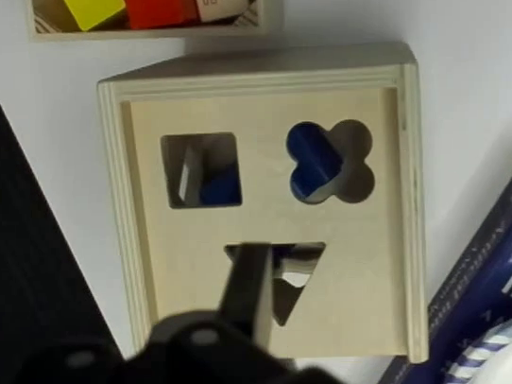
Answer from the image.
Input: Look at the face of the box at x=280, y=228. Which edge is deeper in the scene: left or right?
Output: The left edge.
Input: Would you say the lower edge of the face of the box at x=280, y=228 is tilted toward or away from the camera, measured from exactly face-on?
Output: Away from the camera.
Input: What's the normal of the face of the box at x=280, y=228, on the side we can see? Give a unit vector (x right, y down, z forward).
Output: (-0.19, 0.29, -0.94)
